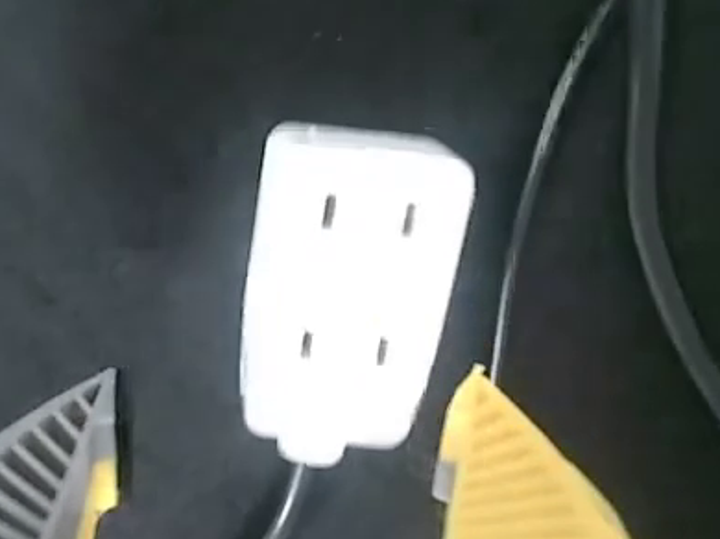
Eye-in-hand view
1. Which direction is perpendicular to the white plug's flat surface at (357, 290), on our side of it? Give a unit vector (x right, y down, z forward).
x=0.14, y=0.38, z=-0.91
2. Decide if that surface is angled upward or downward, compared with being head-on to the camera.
down
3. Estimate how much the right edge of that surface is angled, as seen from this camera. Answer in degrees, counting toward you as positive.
-9
